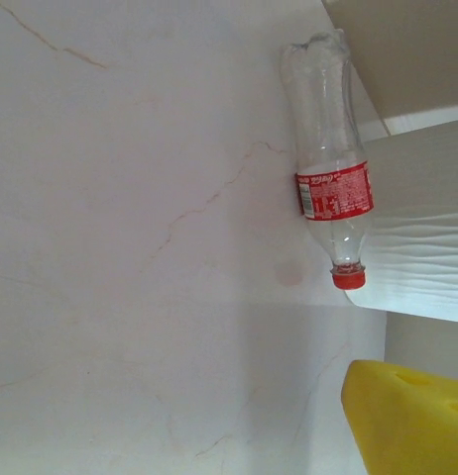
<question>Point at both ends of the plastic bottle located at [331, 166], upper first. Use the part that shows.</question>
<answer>[311, 36] and [348, 289]</answer>
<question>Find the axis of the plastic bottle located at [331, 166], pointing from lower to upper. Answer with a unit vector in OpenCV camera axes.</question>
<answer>(-0.18, -0.96, -0.21)</answer>
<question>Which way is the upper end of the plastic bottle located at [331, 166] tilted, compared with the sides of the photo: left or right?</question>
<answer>left</answer>
